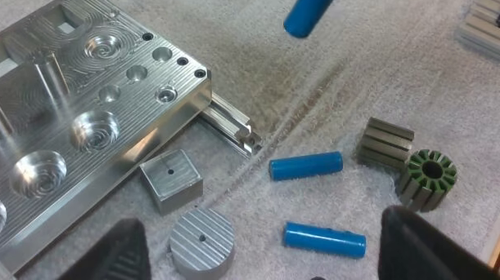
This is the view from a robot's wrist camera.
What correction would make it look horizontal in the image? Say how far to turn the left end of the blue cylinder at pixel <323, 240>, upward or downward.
Turn it down by 10°
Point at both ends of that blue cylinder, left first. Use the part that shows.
<283, 233> and <365, 247>
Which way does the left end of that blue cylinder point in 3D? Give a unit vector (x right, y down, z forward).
(-0.99, -0.16, 0.06)
